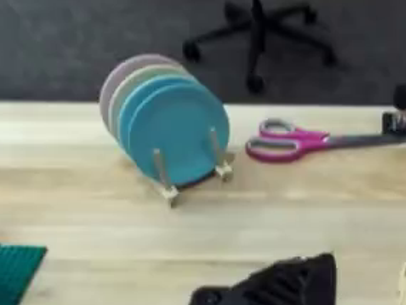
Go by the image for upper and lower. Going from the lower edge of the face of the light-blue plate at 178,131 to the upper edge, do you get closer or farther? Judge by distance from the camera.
closer
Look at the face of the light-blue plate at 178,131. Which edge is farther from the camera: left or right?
right
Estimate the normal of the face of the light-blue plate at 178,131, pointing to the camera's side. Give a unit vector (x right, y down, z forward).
(0.43, 0.36, -0.83)
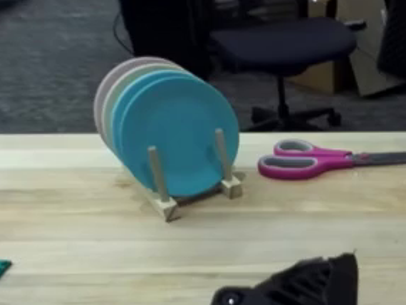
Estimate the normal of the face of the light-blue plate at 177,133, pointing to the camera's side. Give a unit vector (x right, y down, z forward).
(0.37, 0.18, -0.91)
